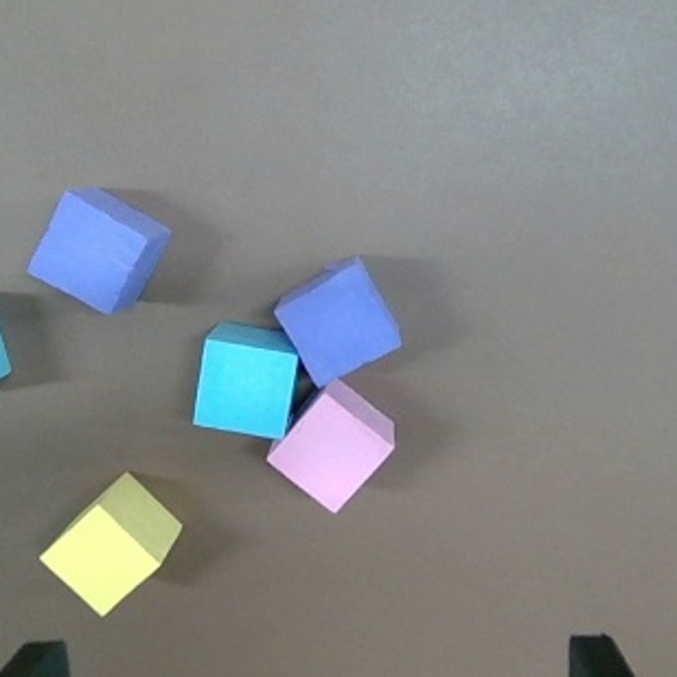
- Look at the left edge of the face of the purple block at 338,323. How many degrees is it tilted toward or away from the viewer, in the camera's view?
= away by 3 deg
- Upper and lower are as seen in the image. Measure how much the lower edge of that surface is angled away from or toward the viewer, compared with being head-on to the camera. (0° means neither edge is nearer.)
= away by 8 deg
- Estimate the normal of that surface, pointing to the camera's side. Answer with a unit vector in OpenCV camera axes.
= x=-0.05, y=0.16, z=-0.99
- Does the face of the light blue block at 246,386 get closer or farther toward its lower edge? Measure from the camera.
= farther
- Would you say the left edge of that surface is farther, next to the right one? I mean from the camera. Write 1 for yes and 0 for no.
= 1
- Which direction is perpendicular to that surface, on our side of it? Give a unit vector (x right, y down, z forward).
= x=-0.10, y=0.19, z=-0.98
